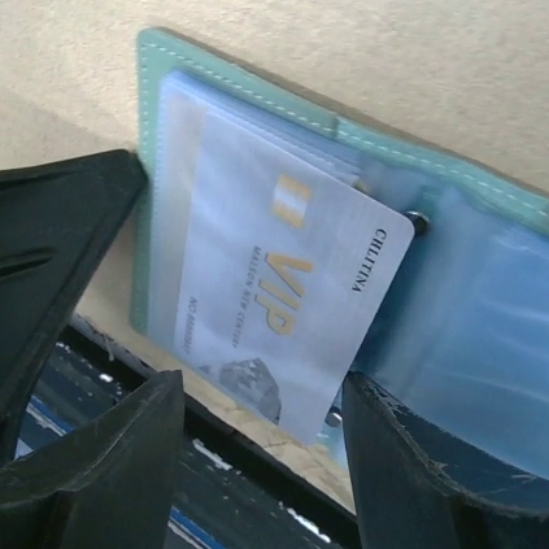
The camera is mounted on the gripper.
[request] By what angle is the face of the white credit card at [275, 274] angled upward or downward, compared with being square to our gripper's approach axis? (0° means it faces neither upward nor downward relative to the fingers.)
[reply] 14° upward.
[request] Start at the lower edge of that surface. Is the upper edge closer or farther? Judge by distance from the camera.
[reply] Closer.
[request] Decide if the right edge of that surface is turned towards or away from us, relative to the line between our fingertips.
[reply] Towards us.
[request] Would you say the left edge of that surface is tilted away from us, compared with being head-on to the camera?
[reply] Yes.
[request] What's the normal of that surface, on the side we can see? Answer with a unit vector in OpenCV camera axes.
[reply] x=-0.58, y=0.42, z=-0.70
